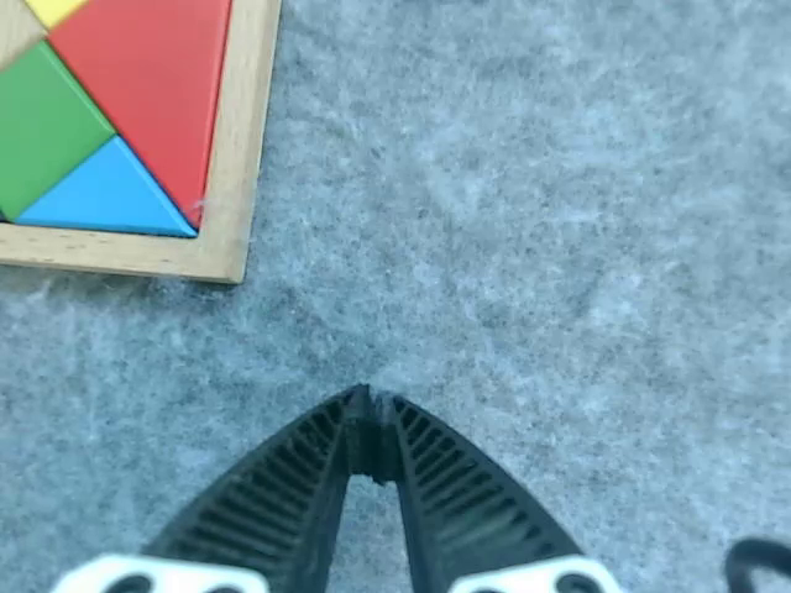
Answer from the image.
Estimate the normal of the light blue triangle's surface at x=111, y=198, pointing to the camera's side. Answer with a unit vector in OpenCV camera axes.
[-0.09, -0.11, -0.99]
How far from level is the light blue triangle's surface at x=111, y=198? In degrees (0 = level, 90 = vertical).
2 degrees
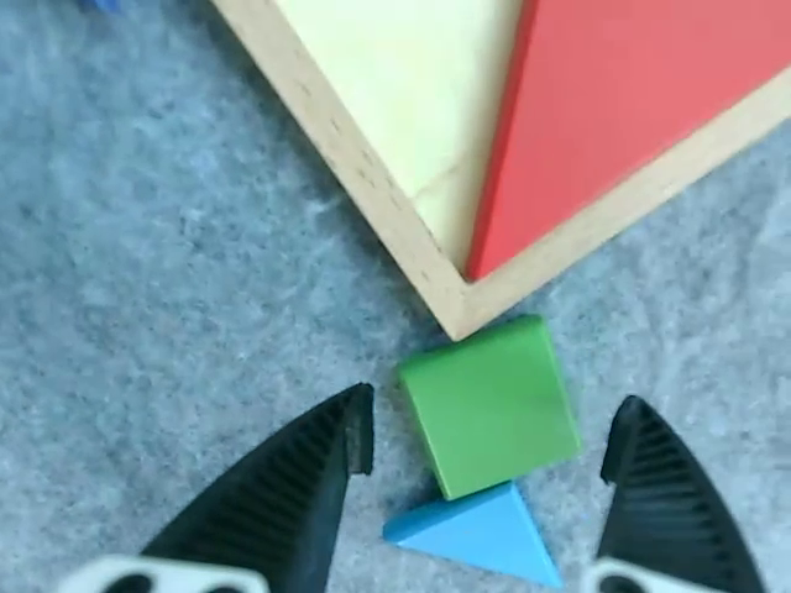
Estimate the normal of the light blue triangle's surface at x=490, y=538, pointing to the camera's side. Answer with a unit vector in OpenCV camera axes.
[0.06, 0.27, -0.96]
